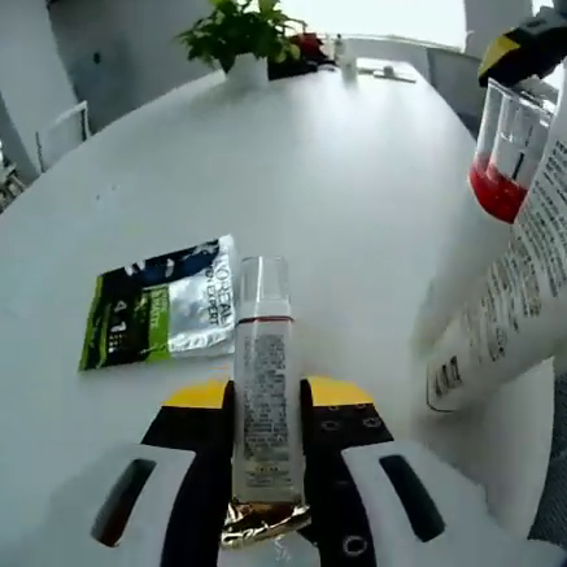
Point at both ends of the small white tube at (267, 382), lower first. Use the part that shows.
(270, 504) and (263, 257)
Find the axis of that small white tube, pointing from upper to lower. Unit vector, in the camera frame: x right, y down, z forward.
[0.07, 0.91, -0.41]
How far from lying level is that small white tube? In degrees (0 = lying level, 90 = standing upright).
14 degrees
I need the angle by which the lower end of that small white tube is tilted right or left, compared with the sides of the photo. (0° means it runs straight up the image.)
right by 2 degrees
